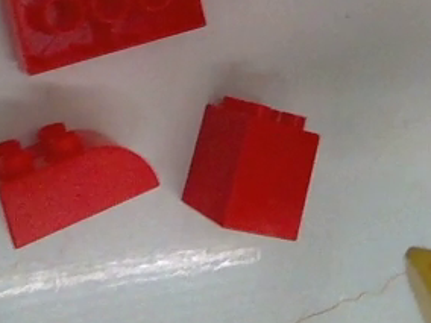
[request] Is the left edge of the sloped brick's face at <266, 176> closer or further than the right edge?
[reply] closer
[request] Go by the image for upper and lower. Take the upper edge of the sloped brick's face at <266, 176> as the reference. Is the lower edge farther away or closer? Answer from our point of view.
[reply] farther away
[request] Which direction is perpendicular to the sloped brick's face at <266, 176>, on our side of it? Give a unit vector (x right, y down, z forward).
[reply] [0.46, 0.21, -0.86]
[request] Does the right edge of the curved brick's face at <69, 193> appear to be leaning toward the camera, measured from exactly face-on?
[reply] nope
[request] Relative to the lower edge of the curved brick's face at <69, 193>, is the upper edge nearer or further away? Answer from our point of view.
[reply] nearer
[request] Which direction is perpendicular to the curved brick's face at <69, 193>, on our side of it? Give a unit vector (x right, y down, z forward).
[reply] [0.48, 0.22, -0.85]
